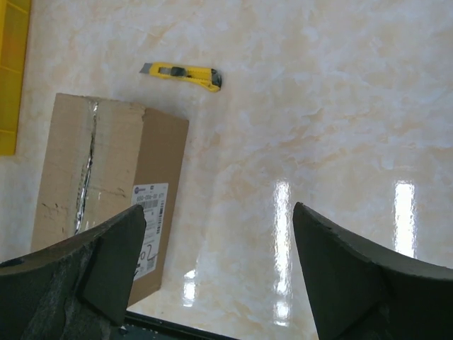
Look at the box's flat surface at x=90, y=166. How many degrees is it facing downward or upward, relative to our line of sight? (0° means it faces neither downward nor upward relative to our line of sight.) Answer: 3 deg upward.
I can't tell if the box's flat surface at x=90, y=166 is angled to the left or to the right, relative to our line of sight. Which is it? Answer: To the left.
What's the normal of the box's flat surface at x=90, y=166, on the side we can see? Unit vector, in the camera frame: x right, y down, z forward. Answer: [-0.39, -0.03, -0.92]
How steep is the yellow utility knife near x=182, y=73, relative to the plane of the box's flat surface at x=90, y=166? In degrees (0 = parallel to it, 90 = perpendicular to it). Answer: 0 deg.
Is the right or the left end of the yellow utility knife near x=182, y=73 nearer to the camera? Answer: The right end.
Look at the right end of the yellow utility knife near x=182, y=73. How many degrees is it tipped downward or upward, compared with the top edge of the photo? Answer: 10 deg downward.
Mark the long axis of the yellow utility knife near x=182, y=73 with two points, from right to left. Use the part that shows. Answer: x=222, y=80 and x=140, y=66
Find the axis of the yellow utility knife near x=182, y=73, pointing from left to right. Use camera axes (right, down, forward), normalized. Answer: [0.88, 0.28, -0.39]
